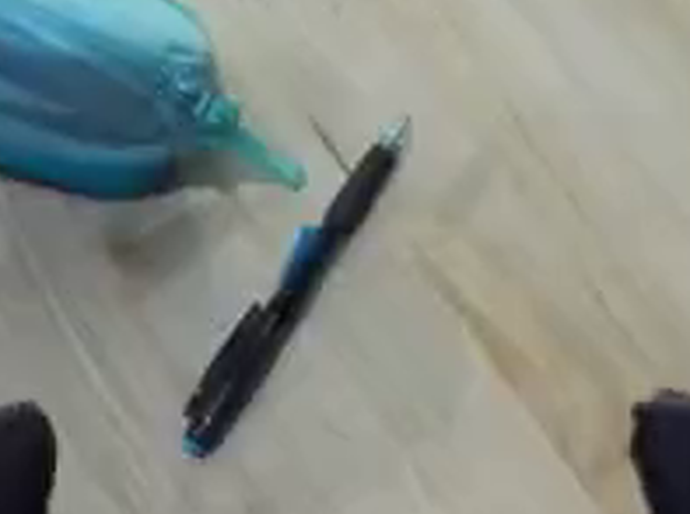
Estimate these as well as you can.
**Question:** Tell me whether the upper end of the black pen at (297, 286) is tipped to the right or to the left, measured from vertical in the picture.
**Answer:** to the right

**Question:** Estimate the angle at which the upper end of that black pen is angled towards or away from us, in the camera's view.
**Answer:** away from us by 15 degrees

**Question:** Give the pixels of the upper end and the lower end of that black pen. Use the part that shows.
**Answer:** (407, 120) and (187, 451)

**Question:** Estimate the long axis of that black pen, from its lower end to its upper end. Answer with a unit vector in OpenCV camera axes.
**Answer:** [0.52, -0.80, 0.30]

